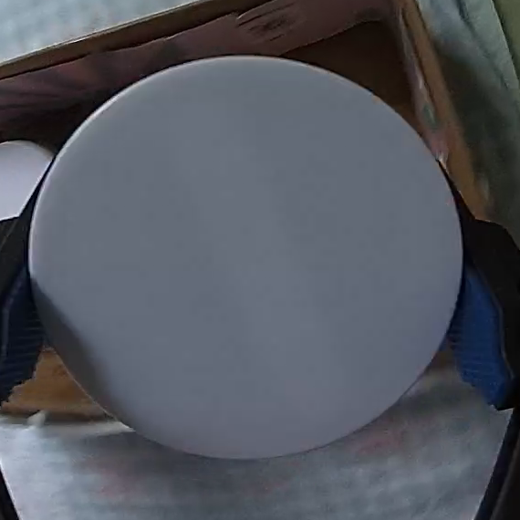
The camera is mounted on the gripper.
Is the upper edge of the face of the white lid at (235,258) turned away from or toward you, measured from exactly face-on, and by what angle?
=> toward by 10 degrees
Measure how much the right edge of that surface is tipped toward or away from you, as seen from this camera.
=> toward by 2 degrees
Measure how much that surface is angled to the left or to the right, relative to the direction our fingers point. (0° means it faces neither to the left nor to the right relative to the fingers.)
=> left by 2 degrees
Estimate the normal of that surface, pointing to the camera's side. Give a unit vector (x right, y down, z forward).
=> [0.00, 0.18, -0.98]
